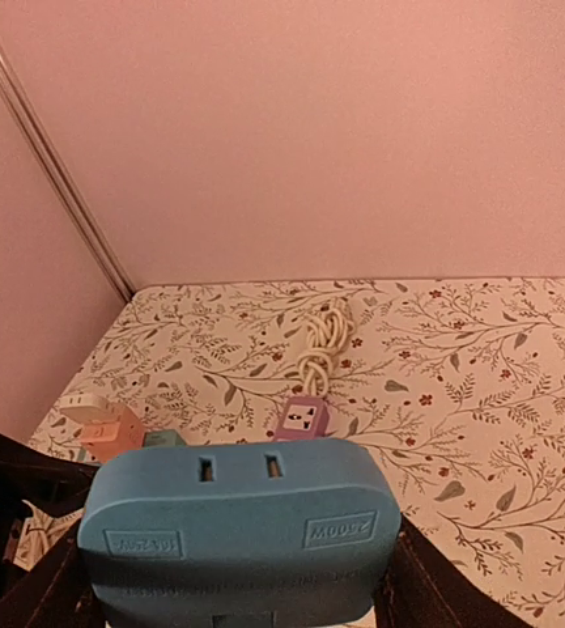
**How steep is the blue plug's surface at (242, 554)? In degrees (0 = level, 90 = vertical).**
69 deg

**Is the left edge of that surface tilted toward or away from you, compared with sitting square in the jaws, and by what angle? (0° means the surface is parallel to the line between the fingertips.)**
3 deg toward

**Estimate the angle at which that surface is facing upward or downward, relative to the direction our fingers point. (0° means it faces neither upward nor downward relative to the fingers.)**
10 deg up

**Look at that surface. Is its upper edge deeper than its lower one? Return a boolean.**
false

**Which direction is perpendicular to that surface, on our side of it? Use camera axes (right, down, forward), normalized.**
(0.16, 0.26, -0.95)

